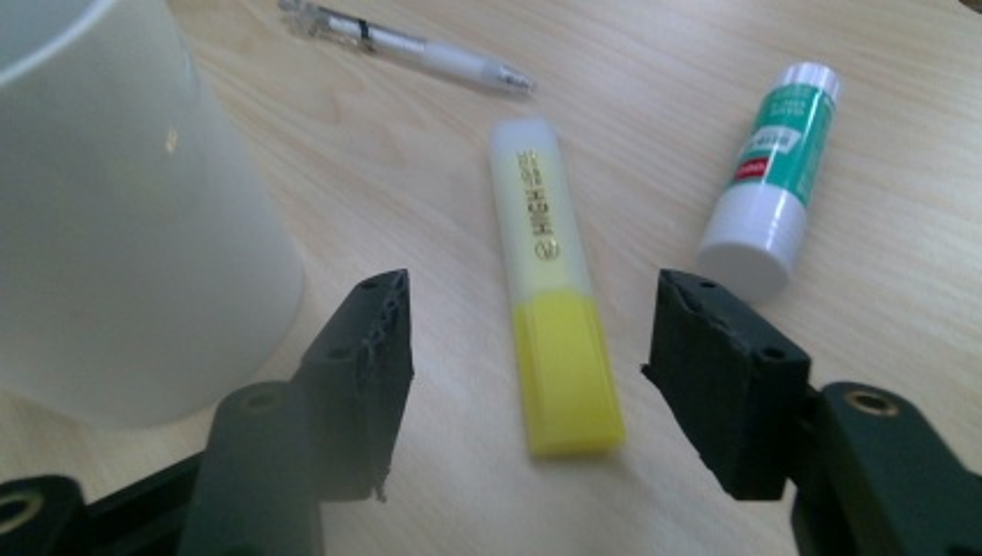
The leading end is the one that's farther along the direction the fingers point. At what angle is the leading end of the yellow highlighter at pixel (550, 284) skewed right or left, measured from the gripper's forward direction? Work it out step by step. Ends: upper (521, 117); lower (579, 453)
Axis, lower to upper (right, down, forward): x=-0.07, y=-0.81, z=0.59
Fingers: x=-0.01, y=-0.30, z=0.96
Result: 5 degrees left
